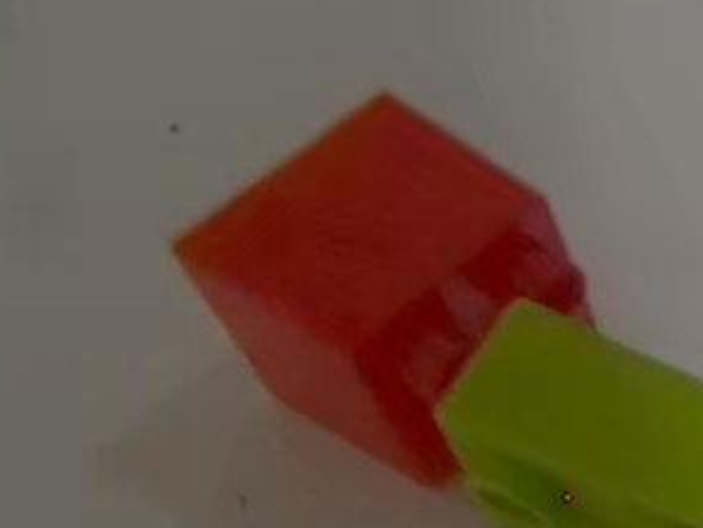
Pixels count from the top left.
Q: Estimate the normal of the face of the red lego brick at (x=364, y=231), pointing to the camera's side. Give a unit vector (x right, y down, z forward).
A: x=-0.21, y=-0.51, z=-0.84
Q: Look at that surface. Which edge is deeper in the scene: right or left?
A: Left.
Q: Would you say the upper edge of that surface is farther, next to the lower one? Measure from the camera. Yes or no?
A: Yes.
